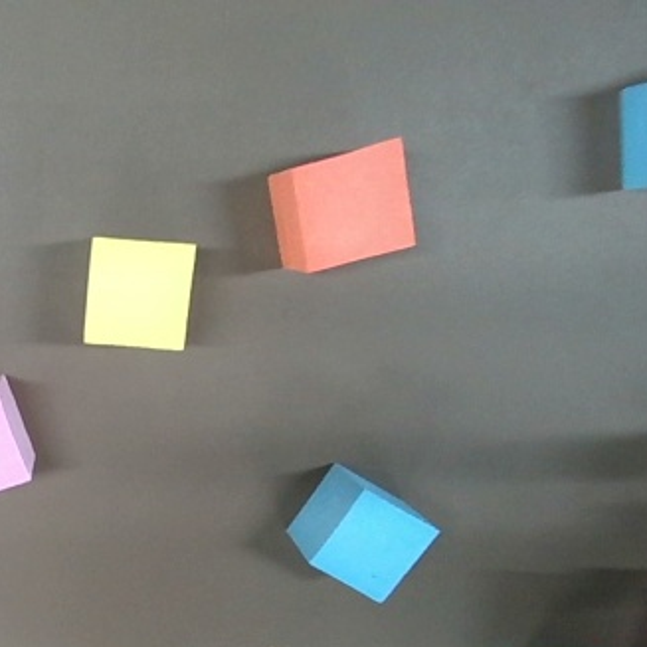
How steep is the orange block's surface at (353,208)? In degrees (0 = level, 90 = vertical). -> 1°.
